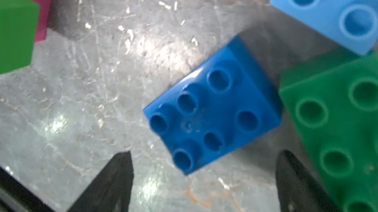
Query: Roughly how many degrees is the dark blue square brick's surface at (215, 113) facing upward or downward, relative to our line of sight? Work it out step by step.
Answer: Normal (right, down, forward): x=-0.40, y=0.40, z=-0.83
Result: 27° downward
